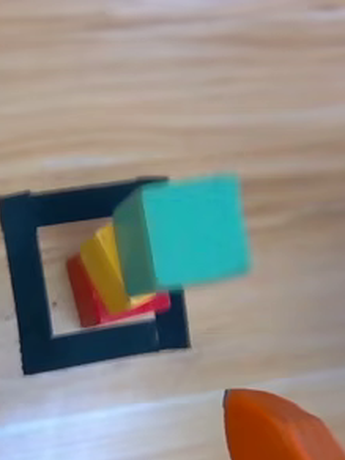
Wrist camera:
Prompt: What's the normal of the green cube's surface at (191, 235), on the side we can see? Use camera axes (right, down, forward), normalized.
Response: x=0.33, y=-0.14, z=-0.93

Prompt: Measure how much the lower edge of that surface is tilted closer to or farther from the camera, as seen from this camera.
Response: 8 degrees closer.

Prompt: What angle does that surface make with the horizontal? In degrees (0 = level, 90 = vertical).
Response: 4 degrees.

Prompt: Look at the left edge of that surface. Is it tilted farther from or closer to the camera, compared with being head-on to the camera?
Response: Closer.

